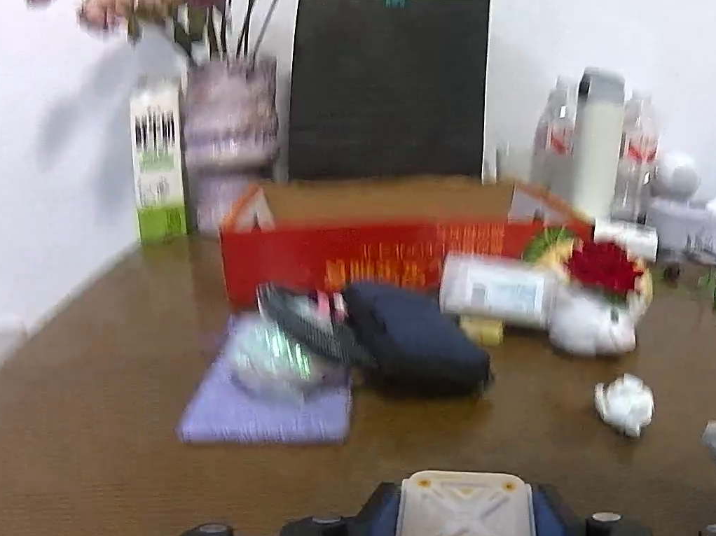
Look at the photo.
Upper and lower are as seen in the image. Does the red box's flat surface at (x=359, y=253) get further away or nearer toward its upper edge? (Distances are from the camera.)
Nearer.
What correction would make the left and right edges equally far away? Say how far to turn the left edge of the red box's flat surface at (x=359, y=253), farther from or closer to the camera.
Turn it 4° farther from the camera.
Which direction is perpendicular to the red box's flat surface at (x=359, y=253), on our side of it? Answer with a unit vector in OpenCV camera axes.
(0.06, 0.34, -0.94)
